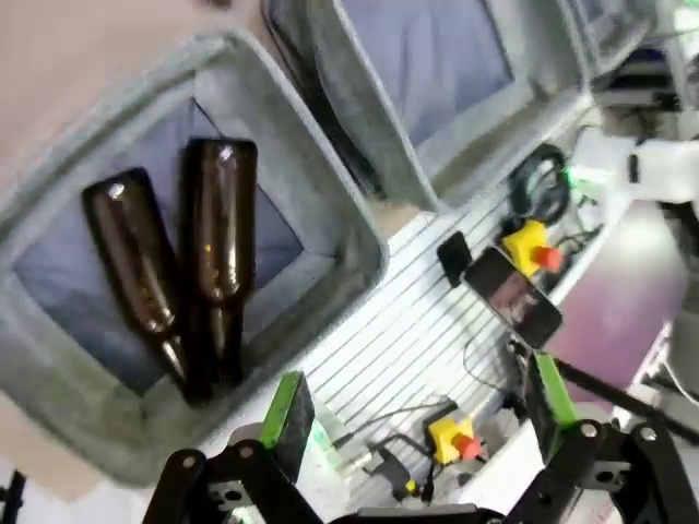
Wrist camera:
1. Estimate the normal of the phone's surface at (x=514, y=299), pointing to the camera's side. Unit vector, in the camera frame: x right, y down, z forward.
[-0.01, -0.32, -0.95]
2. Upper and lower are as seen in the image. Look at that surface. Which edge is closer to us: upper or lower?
lower
